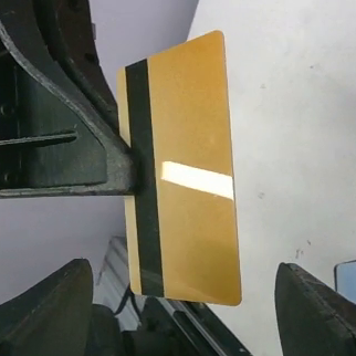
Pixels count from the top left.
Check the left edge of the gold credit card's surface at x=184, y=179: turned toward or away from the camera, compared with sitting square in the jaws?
away from the camera
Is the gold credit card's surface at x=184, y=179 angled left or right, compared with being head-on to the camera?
left
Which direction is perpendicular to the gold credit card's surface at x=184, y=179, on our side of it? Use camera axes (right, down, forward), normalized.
x=-0.68, y=-0.04, z=-0.73
